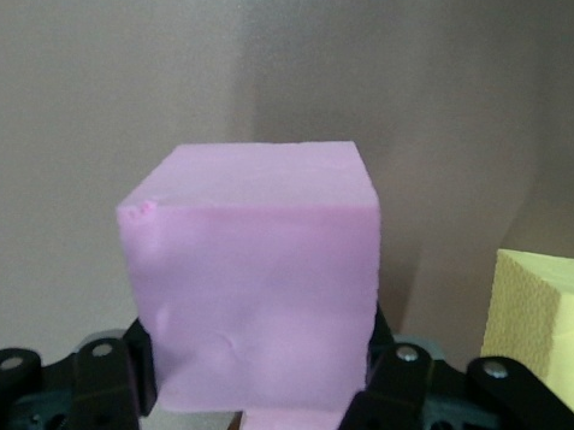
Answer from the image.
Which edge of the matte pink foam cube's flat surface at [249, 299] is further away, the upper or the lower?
Lower
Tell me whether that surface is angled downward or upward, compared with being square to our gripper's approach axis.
Down
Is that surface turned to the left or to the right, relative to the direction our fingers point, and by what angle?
Left by 1°
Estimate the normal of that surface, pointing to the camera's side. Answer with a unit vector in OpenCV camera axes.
[-0.03, 0.42, -0.91]
